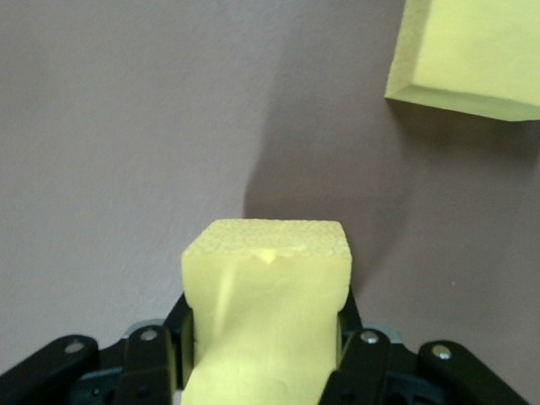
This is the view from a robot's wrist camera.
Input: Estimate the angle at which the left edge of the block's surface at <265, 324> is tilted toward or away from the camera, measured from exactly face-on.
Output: Away from the camera by 4°
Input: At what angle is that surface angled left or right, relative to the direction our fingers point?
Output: 0°
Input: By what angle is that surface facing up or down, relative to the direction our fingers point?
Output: Down by 3°
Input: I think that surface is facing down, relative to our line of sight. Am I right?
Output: Yes
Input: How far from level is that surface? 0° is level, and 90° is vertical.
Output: 5°
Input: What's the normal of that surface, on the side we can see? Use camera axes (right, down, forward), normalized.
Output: x=-0.06, y=0.22, z=-0.97
